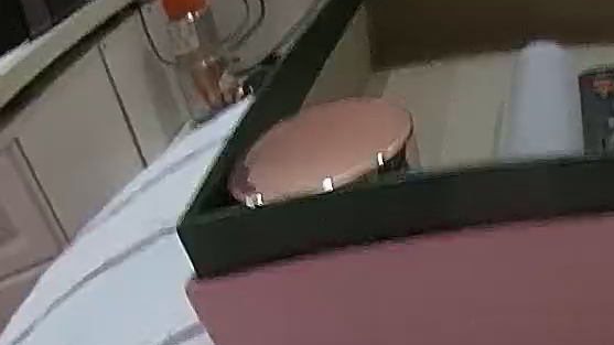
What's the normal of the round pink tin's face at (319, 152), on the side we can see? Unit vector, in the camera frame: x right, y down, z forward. (-0.32, -0.83, -0.47)
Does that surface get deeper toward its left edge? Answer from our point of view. Yes.
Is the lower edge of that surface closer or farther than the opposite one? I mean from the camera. Closer.
